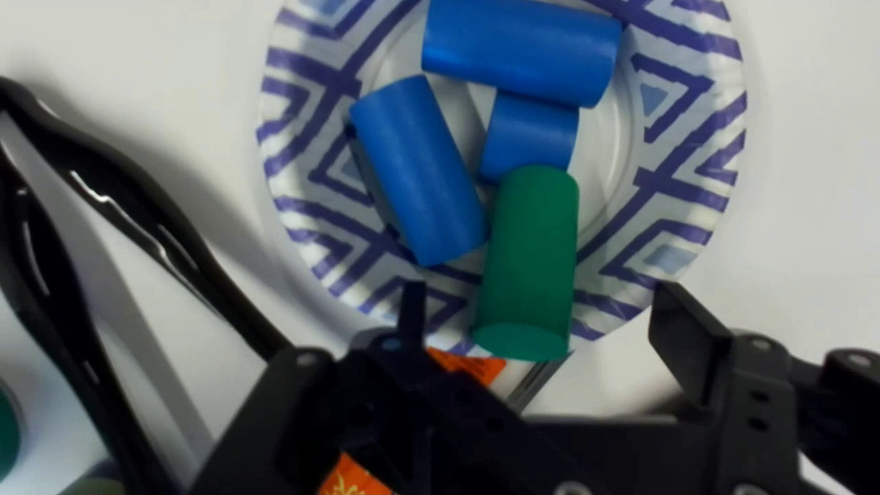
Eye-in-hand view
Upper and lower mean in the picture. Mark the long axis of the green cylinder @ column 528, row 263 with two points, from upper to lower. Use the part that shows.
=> column 538, row 165 and column 519, row 360
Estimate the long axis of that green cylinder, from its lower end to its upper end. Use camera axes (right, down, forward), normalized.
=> [0.15, -0.94, 0.31]
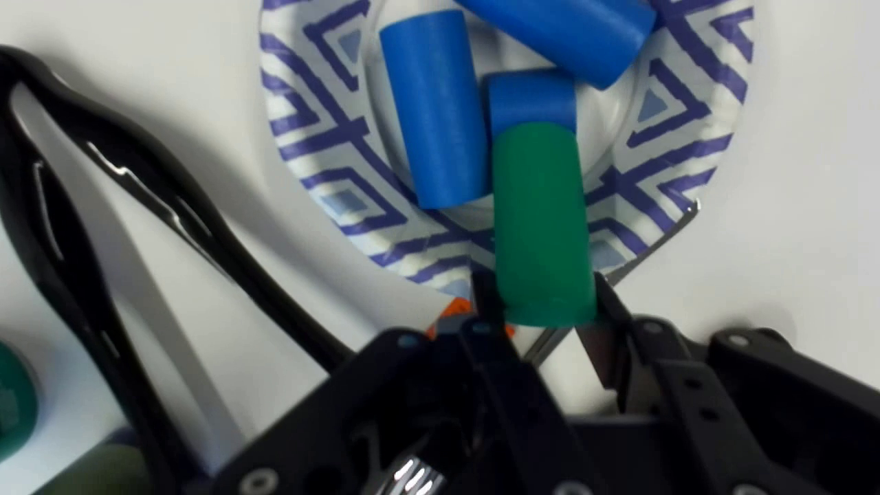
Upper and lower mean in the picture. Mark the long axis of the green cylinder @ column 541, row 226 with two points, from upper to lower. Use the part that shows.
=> column 534, row 122 and column 548, row 328
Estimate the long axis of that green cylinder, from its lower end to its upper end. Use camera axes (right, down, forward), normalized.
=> [0.03, -0.91, 0.42]
